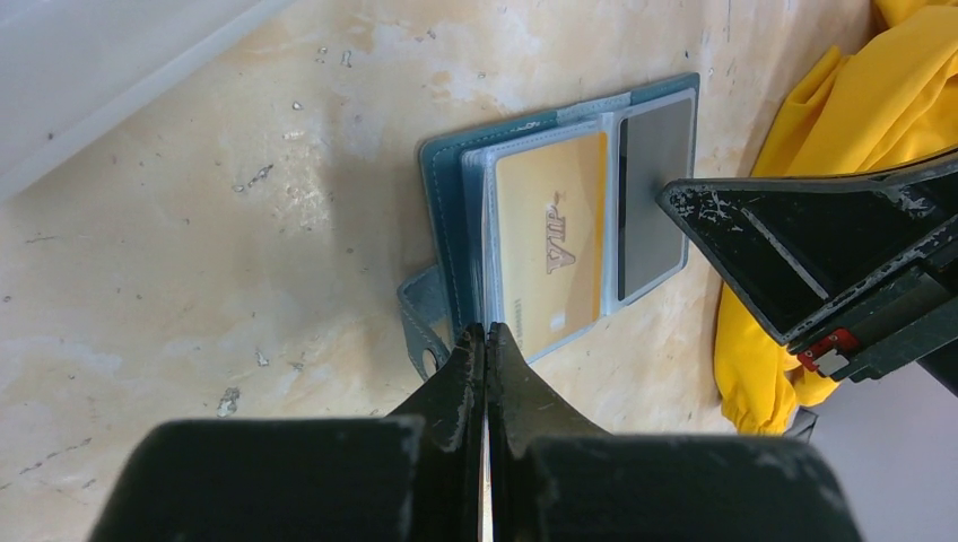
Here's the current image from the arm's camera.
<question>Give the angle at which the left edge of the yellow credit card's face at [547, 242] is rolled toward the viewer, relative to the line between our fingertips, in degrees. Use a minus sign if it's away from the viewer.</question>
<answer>39</answer>
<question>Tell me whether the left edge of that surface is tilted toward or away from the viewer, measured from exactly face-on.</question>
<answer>Toward.</answer>
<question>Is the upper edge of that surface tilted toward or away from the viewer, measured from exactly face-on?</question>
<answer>Toward.</answer>
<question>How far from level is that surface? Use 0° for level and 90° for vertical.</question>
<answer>1°.</answer>
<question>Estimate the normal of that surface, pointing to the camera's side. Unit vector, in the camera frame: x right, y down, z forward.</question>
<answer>(0.61, 0.27, -0.74)</answer>
